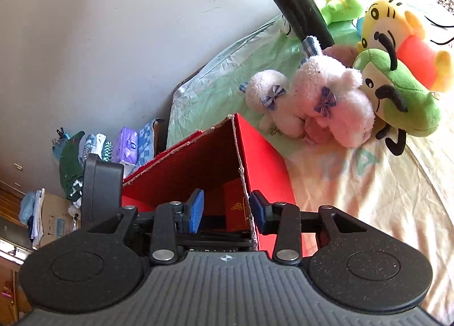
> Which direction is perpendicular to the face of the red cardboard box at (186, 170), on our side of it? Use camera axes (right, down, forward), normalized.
[0.08, 0.85, -0.53]
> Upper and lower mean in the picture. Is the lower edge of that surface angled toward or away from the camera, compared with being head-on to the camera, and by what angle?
60 deg away from the camera
